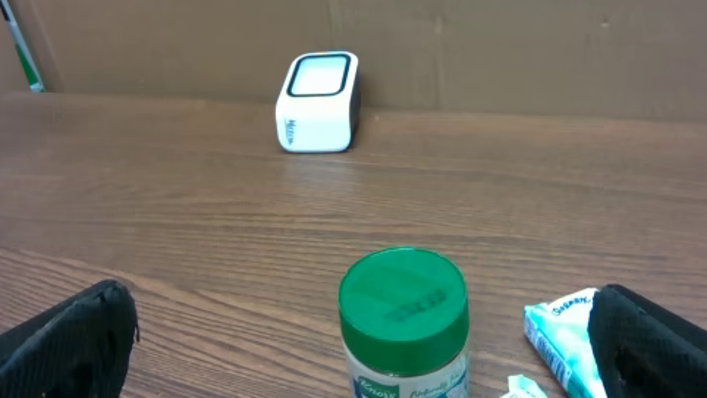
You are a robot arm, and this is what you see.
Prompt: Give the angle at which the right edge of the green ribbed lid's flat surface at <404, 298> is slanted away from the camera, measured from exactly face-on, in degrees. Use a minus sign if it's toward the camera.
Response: -5

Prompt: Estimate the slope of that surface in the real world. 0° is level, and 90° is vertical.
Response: 3°

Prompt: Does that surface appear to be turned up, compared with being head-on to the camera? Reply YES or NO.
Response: YES

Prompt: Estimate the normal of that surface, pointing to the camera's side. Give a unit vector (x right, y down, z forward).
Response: (-0.12, -0.81, -0.58)

